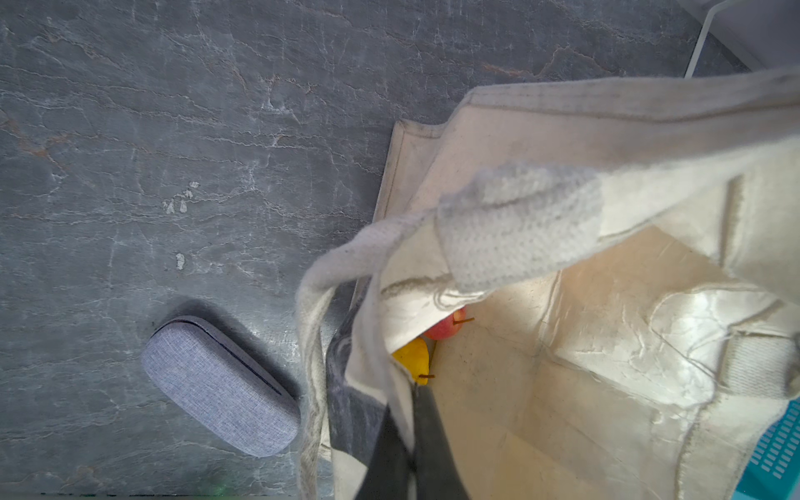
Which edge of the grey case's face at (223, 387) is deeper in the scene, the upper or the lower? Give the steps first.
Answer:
Normal (right, down, forward): x=0.07, y=0.30, z=-0.95
Result: The lower edge
